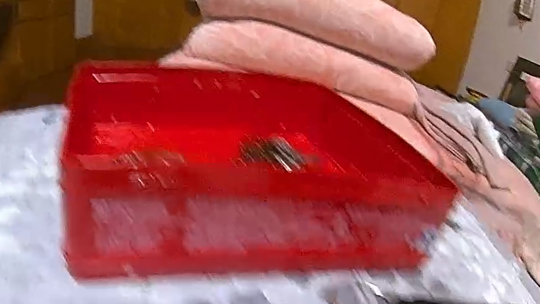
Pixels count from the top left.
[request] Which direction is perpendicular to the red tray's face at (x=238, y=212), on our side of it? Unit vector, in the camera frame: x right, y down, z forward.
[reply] [0.35, 0.42, -0.84]
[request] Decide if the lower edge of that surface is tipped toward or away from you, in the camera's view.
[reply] away
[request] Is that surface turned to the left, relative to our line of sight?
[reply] no
